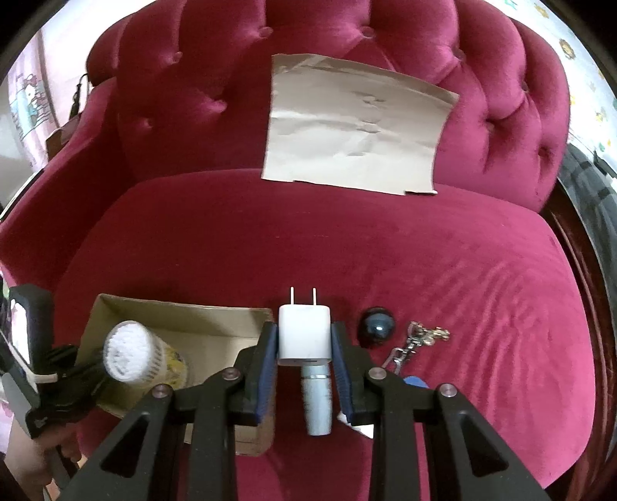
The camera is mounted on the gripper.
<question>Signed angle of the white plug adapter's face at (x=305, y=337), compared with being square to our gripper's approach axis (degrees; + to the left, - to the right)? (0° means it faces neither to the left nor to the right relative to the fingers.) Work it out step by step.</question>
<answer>Normal (right, down, forward): x=0.07, y=-0.41, z=-0.91
Fingers: x=-0.02, y=-0.19, z=0.98
Result: -4</answer>
